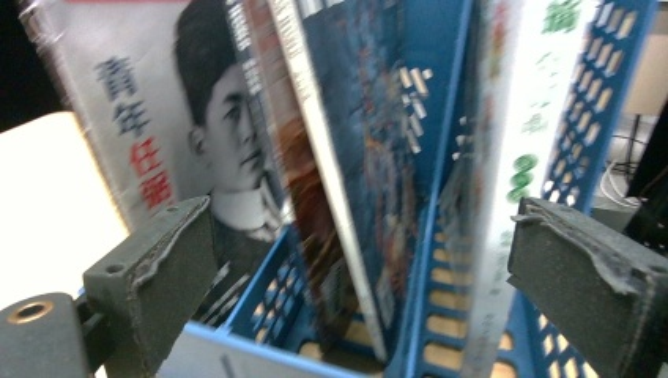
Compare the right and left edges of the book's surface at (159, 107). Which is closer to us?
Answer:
the left edge
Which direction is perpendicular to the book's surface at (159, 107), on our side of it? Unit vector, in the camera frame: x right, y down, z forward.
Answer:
(0.95, 0.10, -0.29)
